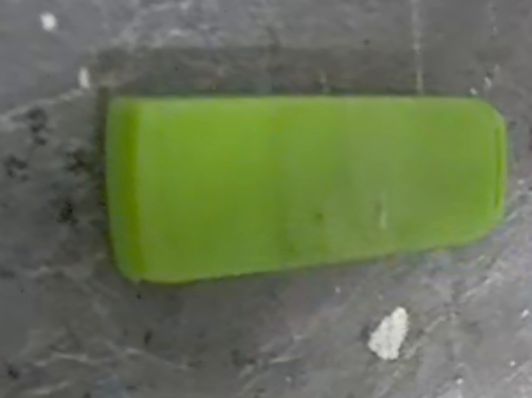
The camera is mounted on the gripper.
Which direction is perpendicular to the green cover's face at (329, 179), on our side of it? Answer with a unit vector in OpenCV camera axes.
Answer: [0.63, 0.07, -0.78]
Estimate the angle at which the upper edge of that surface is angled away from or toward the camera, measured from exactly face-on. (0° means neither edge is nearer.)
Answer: 5° toward.
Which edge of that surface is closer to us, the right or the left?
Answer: Left.
